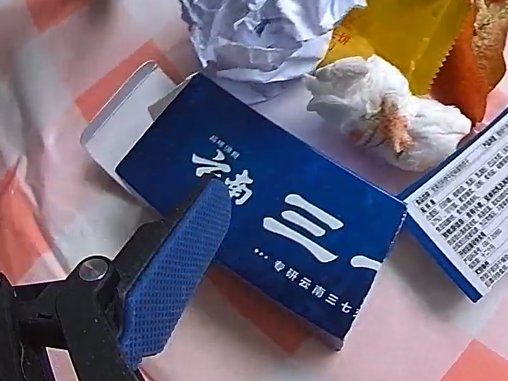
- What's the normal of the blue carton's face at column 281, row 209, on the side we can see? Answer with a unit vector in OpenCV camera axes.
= (-0.16, -0.25, -0.95)
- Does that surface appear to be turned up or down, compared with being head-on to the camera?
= Up
